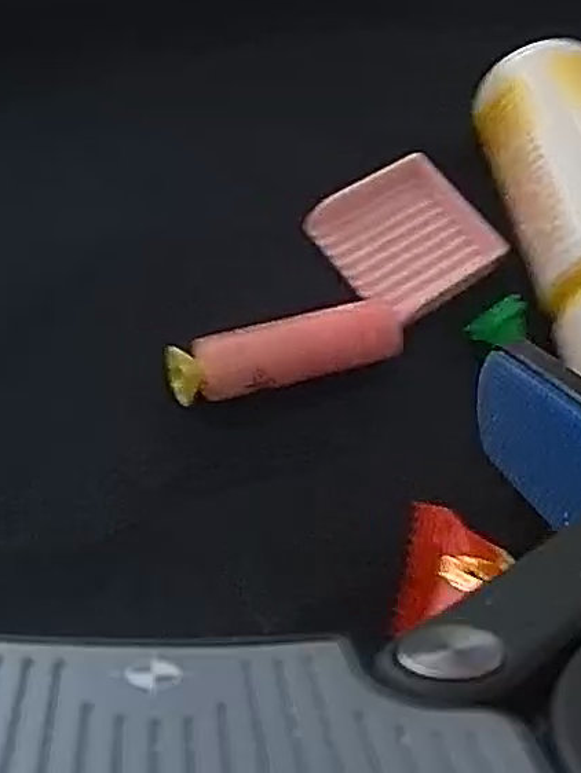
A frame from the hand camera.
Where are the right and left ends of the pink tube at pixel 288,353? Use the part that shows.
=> 405,326 and 170,378
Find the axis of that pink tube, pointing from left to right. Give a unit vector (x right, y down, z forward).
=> x=0.90, y=-0.21, z=0.37
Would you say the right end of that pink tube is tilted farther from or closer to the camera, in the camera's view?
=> Farther.
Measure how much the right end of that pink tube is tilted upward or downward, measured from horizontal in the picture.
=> Up by 12°.
